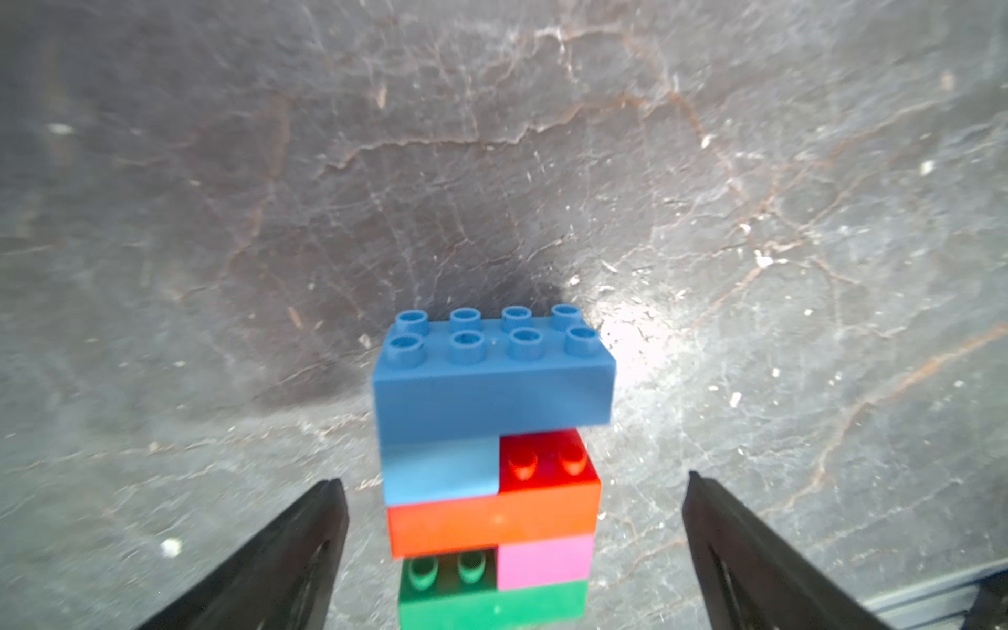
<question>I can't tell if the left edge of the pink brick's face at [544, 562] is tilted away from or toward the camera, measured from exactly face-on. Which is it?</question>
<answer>Toward the camera.</answer>
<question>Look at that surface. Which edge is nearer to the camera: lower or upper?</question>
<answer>The upper edge.</answer>
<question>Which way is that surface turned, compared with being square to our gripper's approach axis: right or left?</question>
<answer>Right.</answer>
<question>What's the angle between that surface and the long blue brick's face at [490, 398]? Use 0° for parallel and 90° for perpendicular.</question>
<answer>2 degrees.</answer>
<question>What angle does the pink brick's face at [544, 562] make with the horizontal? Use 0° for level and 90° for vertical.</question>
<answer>1 degree.</answer>
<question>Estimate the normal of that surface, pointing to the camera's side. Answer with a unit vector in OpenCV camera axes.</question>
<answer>[0.15, 0.36, -0.92]</answer>
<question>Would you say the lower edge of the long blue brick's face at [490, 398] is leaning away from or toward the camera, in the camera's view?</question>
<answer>Away from the camera.</answer>
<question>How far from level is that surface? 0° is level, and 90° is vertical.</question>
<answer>2 degrees.</answer>
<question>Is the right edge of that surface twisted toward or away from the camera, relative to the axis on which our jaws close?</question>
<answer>Away from the camera.</answer>
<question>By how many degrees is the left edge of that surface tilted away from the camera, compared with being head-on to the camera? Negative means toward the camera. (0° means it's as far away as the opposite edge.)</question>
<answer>-7</answer>
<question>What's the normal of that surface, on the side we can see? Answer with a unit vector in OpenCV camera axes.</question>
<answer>[0.13, 0.32, -0.94]</answer>
